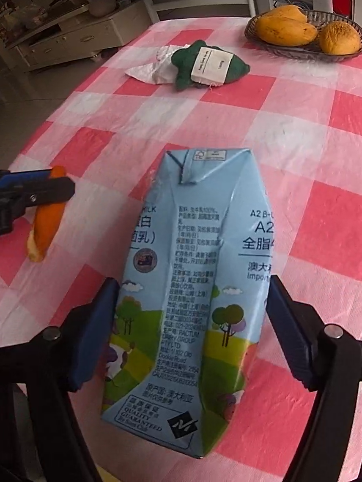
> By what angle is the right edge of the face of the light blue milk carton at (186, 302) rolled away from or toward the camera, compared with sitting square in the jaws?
15 degrees toward.
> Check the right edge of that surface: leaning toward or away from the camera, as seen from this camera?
Toward.
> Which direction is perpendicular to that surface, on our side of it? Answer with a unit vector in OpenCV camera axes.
(-0.29, -0.27, -0.92)
